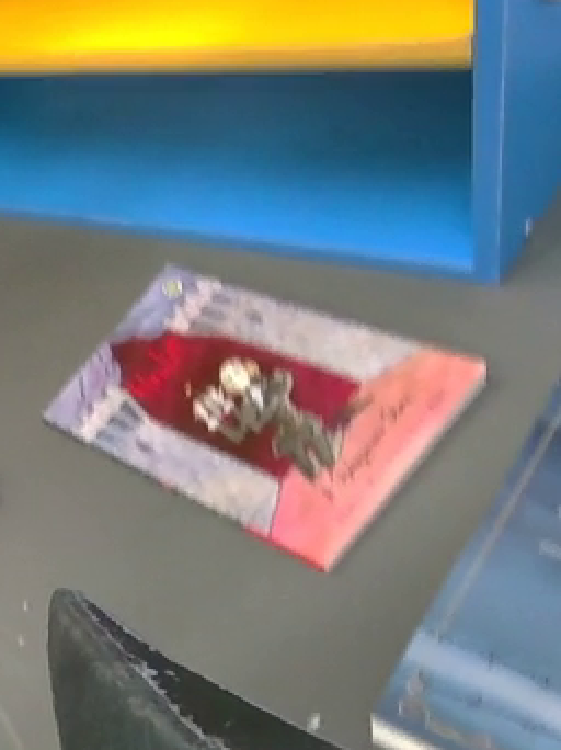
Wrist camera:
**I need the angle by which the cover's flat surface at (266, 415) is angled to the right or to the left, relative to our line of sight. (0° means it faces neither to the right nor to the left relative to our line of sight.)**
Left by 13 deg.

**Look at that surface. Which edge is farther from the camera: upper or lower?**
Upper.

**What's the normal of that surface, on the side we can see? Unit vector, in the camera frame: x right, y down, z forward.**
[-0.18, -0.61, -0.77]

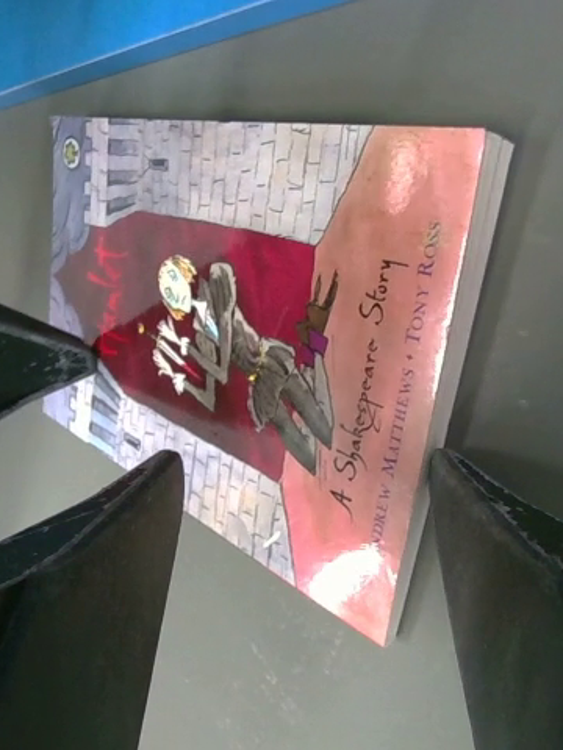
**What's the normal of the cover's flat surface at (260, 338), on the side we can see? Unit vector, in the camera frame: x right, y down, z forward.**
[-0.70, 0.07, -0.71]

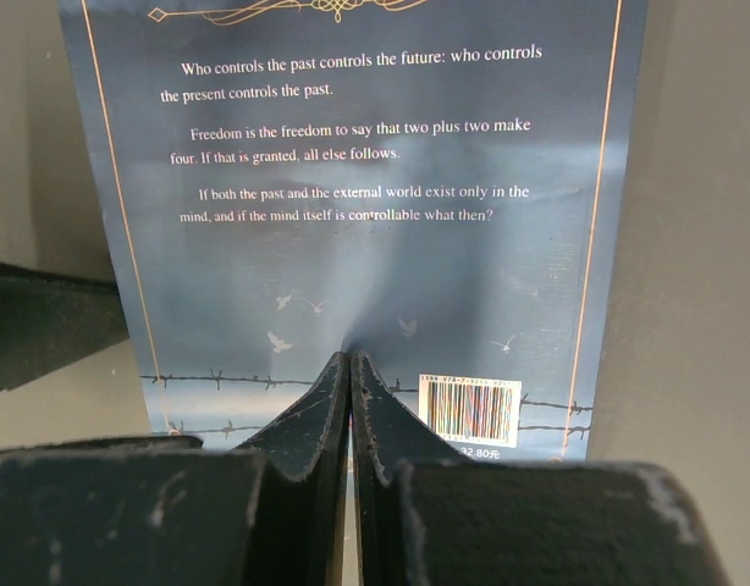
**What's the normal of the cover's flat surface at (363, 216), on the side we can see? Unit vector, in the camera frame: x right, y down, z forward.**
[-0.11, 0.32, -0.94]

